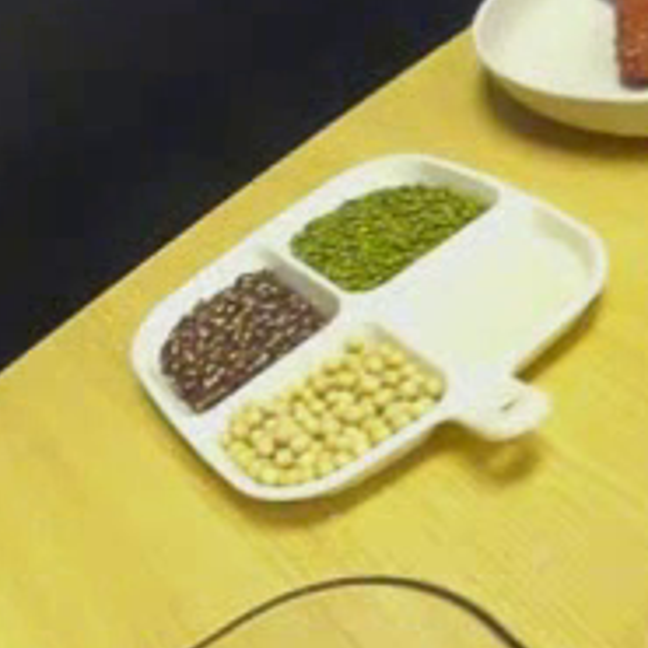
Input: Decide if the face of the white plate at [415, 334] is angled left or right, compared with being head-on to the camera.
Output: Left
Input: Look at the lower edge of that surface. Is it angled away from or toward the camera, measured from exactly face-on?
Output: Toward the camera
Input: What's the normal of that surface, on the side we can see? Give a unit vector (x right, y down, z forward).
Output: (-0.44, -0.70, -0.56)
